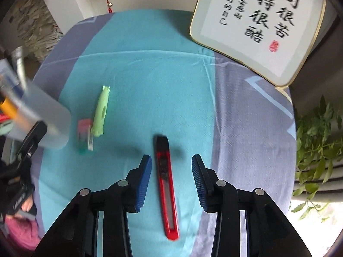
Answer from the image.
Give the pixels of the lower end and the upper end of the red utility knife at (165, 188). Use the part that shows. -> (172, 241) and (160, 135)
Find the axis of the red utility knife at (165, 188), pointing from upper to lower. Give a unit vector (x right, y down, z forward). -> x=0.10, y=0.96, z=-0.24
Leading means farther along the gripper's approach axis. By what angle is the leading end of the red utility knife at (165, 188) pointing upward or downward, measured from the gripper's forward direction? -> upward by 59°
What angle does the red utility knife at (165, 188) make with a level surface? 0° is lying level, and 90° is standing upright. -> 1°
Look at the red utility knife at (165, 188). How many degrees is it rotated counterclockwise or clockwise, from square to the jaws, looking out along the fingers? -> counterclockwise by 7°
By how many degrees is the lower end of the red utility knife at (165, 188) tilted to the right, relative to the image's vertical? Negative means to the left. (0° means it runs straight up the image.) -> 7
